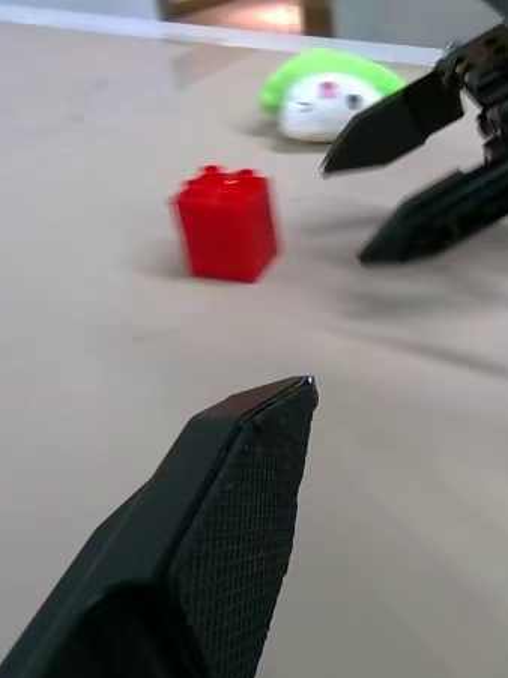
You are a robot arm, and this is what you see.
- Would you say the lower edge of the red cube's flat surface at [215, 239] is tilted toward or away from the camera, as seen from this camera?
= Away.
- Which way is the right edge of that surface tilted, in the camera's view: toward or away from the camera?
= Toward.
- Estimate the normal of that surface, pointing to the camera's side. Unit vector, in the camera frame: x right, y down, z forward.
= x=-0.38, y=0.63, z=-0.68
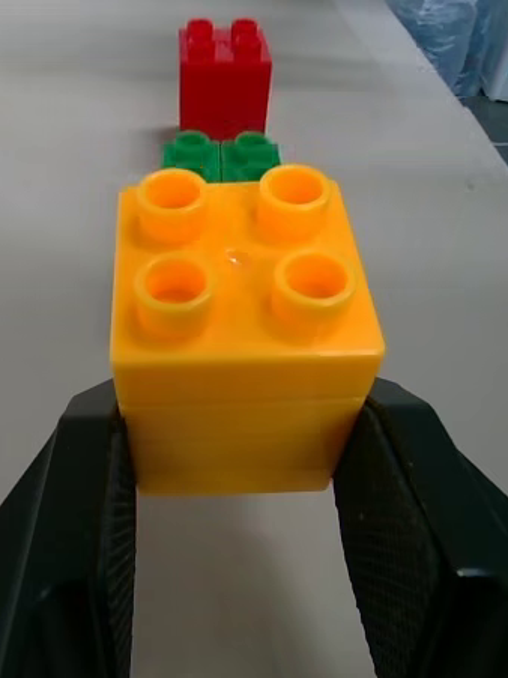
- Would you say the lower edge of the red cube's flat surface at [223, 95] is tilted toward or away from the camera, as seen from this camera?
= Away.
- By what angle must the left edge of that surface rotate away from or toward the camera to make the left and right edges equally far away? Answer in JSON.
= {"turn": "away", "degrees": 6}
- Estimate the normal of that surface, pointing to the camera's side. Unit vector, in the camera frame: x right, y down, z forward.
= x=0.13, y=0.62, z=-0.78
